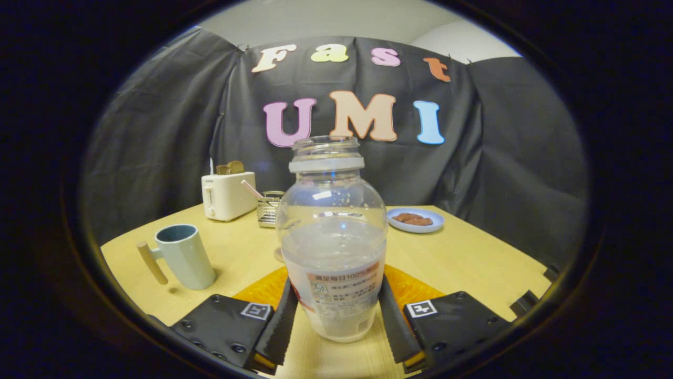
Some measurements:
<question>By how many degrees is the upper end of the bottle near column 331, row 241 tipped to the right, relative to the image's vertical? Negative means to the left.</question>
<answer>-5</answer>
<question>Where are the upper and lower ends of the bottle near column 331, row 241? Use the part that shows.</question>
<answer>column 323, row 136 and column 343, row 342</answer>
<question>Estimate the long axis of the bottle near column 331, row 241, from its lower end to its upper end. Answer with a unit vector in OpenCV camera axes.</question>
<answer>[-0.06, -1.00, 0.03]</answer>
